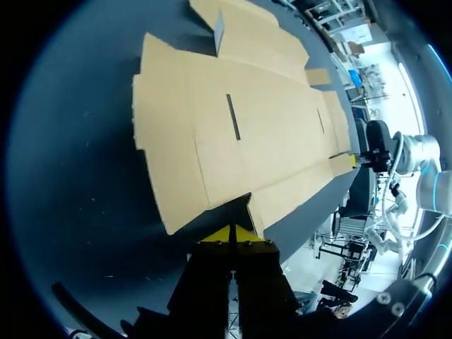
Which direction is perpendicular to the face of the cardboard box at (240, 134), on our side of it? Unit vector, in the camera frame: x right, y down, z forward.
(0.49, -0.05, -0.87)
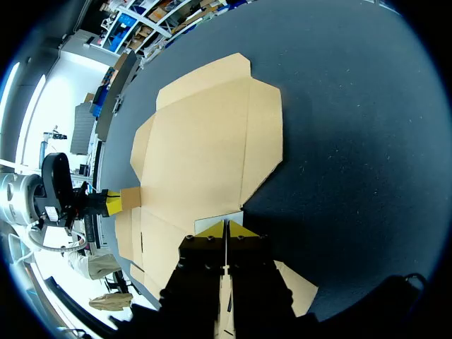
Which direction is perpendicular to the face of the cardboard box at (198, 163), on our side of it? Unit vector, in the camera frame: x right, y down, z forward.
(-0.55, -0.14, -0.83)
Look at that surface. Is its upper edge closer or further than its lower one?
Further.
